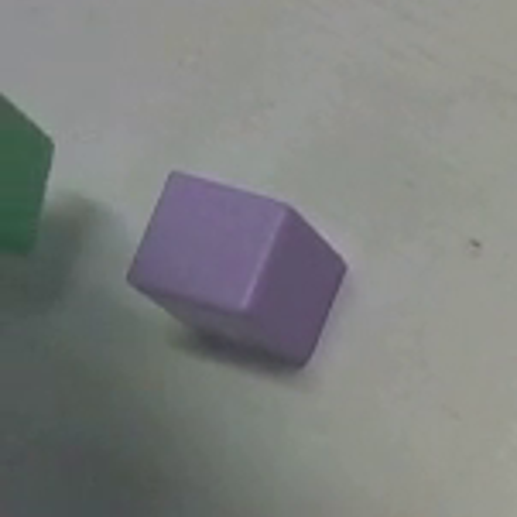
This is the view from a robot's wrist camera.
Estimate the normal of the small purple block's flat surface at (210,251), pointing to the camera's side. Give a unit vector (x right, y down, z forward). (-0.43, -0.42, -0.80)
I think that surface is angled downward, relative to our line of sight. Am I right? no
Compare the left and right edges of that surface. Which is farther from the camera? the left edge
